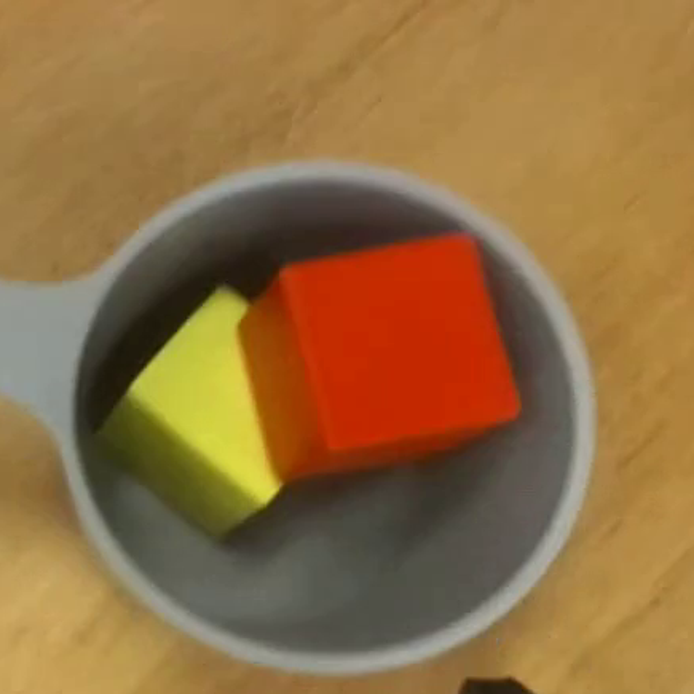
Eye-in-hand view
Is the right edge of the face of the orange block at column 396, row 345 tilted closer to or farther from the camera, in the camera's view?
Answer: farther
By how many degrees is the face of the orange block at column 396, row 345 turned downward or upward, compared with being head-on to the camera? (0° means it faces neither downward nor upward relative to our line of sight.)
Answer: up by 14°
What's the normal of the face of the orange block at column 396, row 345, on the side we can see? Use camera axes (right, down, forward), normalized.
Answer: (0.35, -0.23, -0.91)
